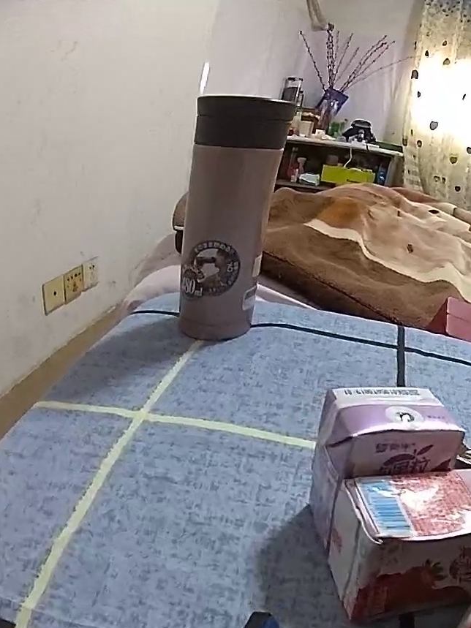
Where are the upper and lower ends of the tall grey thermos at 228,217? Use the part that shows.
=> 255,96 and 212,341
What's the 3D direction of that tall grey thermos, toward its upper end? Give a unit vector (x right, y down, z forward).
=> x=0.09, y=-0.91, z=-0.40
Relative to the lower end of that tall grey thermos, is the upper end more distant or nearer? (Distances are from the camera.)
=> nearer
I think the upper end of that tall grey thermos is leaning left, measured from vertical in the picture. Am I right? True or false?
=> false
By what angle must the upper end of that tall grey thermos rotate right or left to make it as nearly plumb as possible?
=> turn it 3° left
